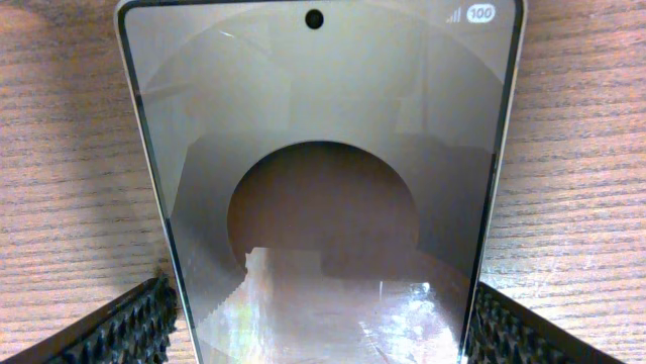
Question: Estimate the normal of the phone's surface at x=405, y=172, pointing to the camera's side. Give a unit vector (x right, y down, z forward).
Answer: (-0.03, 0.39, -0.92)

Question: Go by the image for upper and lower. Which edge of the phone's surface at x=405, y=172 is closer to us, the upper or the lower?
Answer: Upper

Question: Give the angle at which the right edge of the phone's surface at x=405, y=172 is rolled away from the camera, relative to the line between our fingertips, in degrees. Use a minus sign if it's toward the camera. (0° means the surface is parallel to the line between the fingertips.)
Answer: -1

